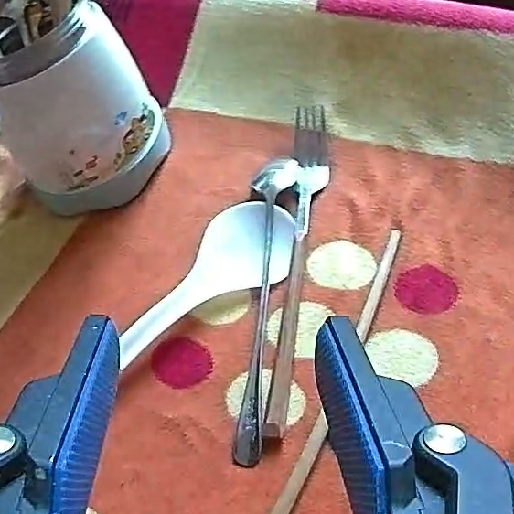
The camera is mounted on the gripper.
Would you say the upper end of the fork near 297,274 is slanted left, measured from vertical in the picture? No.
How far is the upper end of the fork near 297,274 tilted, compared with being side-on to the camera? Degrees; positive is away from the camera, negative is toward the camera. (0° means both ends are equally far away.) 33
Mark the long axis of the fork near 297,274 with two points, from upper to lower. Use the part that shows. 318,106 and 269,439
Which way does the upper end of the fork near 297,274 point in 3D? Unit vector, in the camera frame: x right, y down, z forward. x=0.16, y=-0.84, z=0.52
